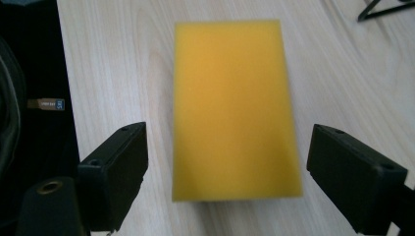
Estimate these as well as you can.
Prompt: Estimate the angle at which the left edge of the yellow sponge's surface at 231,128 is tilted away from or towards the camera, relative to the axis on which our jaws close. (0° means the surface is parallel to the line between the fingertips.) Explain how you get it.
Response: Normal (right, down, forward): [-0.01, -0.24, -0.97]
Line between the fingertips: [1.00, 0.01, 0.01]
Result: 1 deg away

